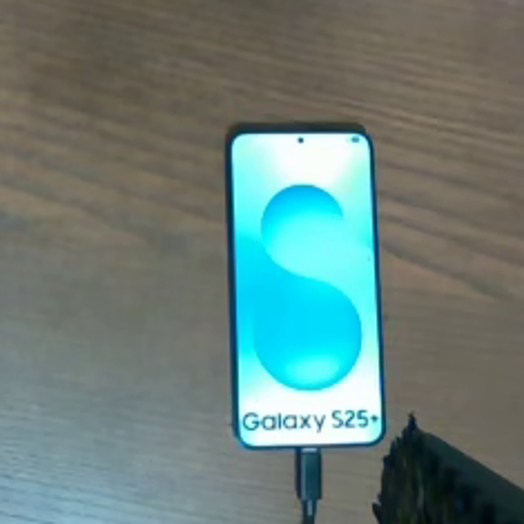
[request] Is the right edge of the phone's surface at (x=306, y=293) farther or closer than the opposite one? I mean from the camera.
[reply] farther
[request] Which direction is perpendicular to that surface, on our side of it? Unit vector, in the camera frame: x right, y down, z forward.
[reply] x=0.27, y=-0.02, z=-0.96
